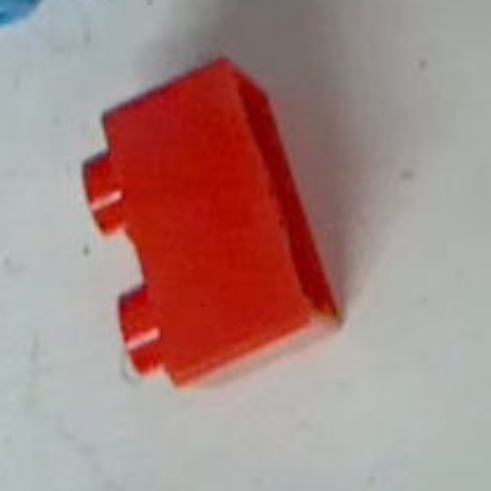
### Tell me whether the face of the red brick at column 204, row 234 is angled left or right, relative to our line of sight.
left

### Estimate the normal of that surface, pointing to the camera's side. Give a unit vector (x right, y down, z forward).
(-0.19, -0.04, -0.98)

